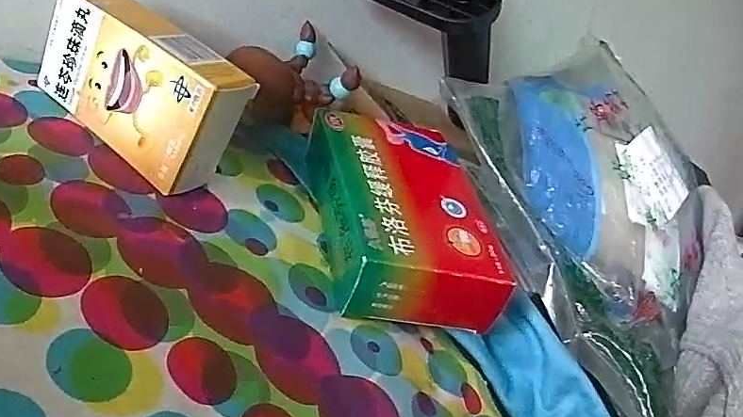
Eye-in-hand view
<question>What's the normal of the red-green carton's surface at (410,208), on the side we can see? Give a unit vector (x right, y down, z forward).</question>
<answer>x=0.33, y=-0.77, z=-0.55</answer>
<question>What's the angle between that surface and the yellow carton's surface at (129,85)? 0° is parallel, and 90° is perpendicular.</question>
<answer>78°</answer>
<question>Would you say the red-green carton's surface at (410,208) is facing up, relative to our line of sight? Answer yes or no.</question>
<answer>yes</answer>
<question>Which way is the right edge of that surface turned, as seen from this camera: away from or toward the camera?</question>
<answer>away</answer>
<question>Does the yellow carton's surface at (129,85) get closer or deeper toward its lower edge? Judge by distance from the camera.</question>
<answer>deeper</answer>
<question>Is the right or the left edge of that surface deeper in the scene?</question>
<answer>left</answer>
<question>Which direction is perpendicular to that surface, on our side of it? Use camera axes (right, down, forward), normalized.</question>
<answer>x=-0.34, y=0.24, z=-0.91</answer>
